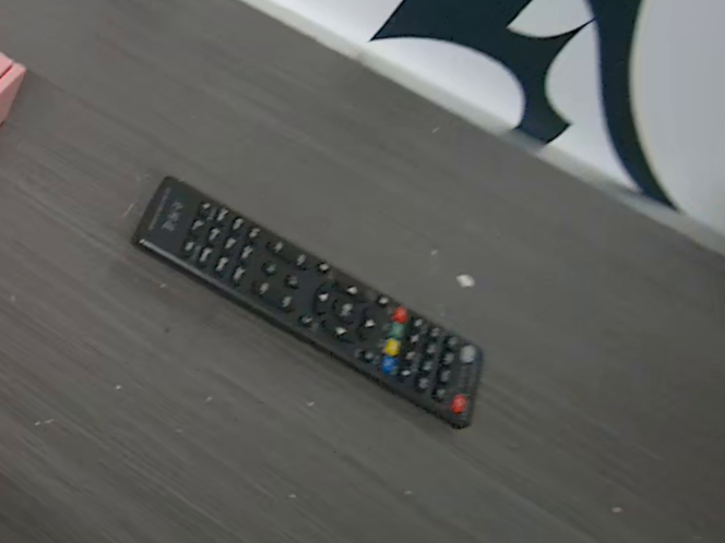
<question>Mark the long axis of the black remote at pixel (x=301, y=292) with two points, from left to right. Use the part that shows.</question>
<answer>(x=148, y=204) and (x=487, y=401)</answer>
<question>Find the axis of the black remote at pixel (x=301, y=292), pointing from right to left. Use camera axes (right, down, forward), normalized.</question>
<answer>x=-0.78, y=-0.51, z=-0.35</answer>
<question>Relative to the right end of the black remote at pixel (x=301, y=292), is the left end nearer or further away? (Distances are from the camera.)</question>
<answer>Nearer.</answer>
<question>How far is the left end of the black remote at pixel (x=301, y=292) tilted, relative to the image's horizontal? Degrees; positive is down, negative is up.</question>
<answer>-30</answer>
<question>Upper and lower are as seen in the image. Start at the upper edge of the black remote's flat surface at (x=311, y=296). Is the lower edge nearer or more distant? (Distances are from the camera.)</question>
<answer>Nearer.</answer>
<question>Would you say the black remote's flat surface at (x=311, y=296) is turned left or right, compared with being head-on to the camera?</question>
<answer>Right.</answer>
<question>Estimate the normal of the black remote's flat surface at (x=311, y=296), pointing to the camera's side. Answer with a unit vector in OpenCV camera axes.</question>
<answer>x=0.58, y=-0.41, z=-0.71</answer>
